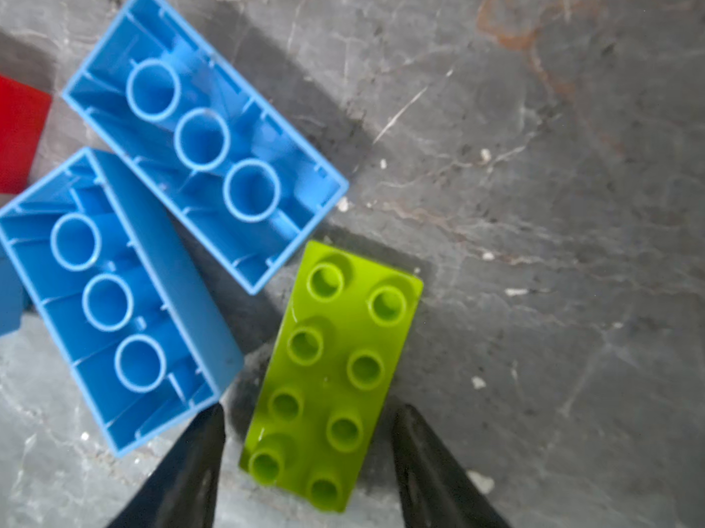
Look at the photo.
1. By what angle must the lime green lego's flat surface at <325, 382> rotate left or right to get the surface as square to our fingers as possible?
turn it 8° right
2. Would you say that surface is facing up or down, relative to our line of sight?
down
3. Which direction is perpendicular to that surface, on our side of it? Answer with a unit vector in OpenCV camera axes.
x=0.01, y=0.15, z=-0.99
